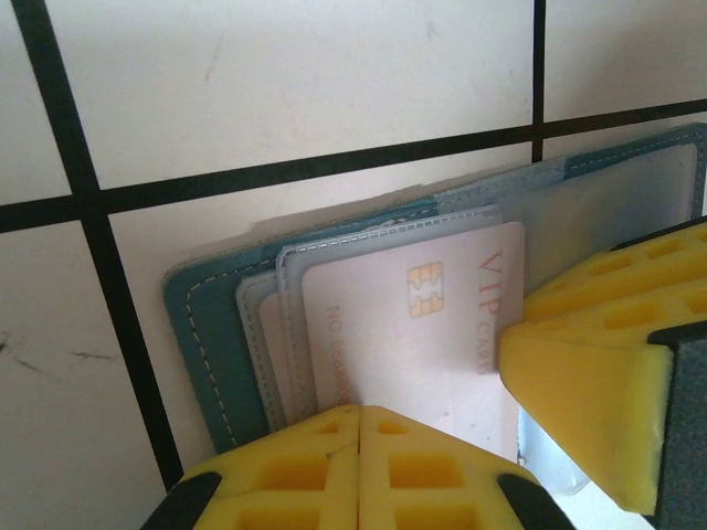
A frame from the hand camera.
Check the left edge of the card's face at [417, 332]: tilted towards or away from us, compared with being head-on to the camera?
Towards us
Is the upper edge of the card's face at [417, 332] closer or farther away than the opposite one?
Closer
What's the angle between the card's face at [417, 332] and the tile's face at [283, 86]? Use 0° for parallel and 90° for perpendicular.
4 deg
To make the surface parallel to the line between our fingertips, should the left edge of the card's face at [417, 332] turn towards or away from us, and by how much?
Turn it 24 deg away from us
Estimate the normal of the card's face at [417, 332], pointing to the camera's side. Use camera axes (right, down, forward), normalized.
x=0.41, y=0.20, z=-0.89
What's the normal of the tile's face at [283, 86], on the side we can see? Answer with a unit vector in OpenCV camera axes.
x=0.46, y=0.23, z=-0.86
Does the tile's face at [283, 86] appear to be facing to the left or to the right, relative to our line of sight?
To the right
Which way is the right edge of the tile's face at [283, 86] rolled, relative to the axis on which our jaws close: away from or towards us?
Away from us
